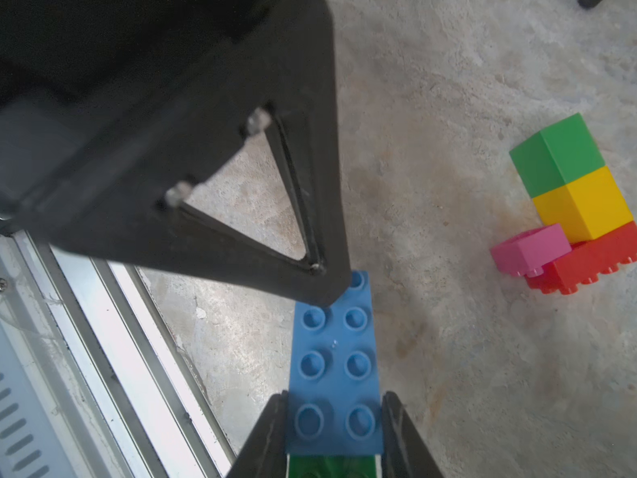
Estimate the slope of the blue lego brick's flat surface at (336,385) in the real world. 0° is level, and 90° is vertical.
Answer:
31 deg.
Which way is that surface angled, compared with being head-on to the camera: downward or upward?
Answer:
Up.
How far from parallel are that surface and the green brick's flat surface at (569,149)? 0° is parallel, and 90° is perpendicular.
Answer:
31 deg.
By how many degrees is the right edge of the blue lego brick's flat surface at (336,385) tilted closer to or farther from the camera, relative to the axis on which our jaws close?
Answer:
0 deg.
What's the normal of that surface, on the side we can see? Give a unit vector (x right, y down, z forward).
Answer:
x=-0.03, y=-0.62, z=-0.78
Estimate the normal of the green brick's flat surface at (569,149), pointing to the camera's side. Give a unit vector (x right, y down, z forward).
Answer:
x=-0.04, y=-0.13, z=-0.99
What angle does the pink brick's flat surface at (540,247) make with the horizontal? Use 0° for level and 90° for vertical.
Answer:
3 deg.
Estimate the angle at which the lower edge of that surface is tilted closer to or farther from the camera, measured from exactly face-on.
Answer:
Closer by 8 deg.
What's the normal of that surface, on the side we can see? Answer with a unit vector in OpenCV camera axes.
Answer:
x=-0.07, y=-0.14, z=-0.99
